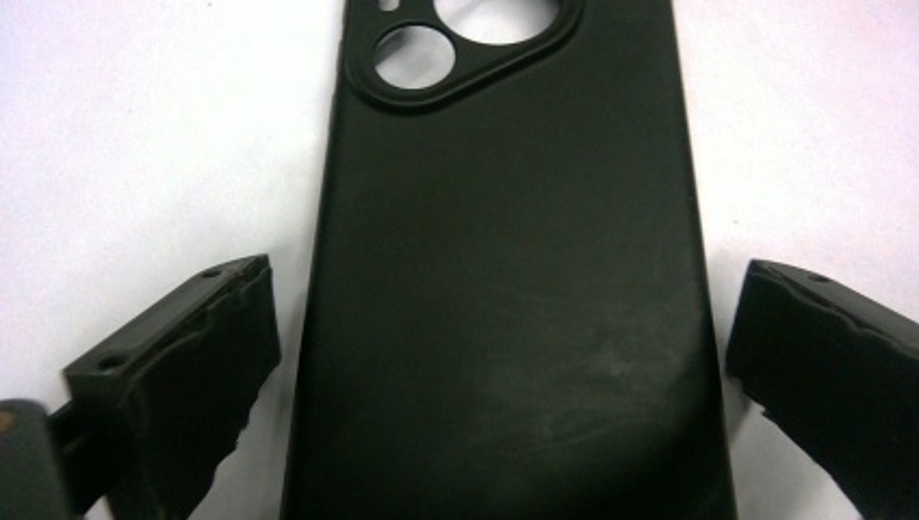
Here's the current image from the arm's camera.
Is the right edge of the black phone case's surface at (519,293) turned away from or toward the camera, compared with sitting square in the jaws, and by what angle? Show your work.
Normal (right, down, forward): [0.00, -0.28, -0.96]
Line between the fingertips: [1.00, 0.00, 0.00]
Result: 0°

